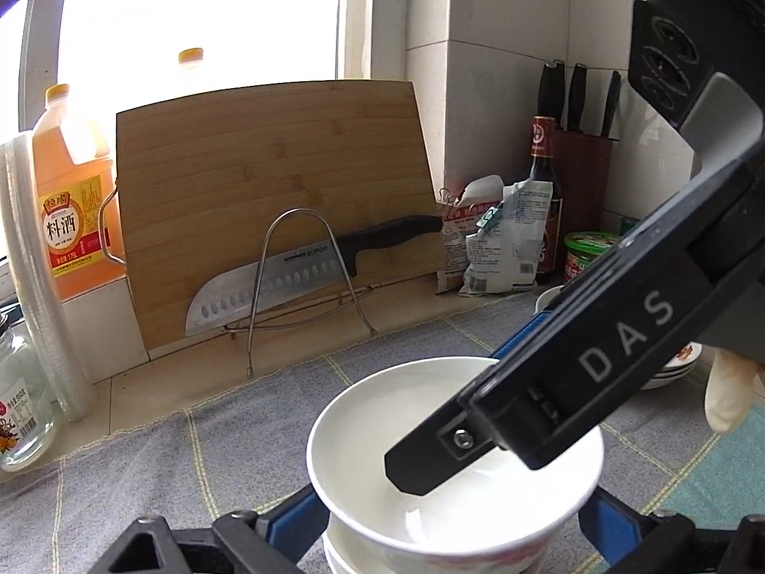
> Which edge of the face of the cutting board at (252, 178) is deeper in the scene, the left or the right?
the right edge
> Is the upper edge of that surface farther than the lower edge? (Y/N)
Y
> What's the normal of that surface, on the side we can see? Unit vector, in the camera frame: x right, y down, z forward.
[0.43, -0.07, -0.90]
